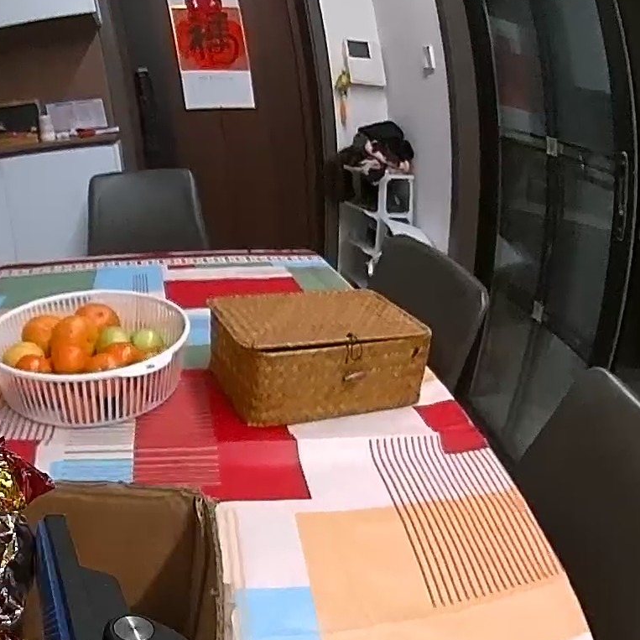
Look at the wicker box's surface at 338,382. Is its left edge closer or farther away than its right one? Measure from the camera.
Closer
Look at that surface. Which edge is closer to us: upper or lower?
Upper
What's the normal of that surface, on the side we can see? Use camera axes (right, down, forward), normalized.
(0.47, 0.33, -0.82)
